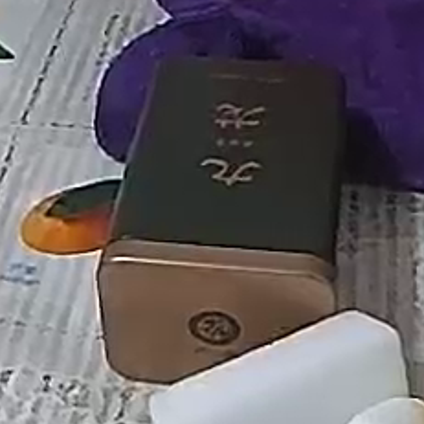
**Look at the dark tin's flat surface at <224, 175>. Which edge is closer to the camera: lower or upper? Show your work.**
Normal (right, down, forward): (-0.01, -0.74, -0.68)
Result: The lower edge

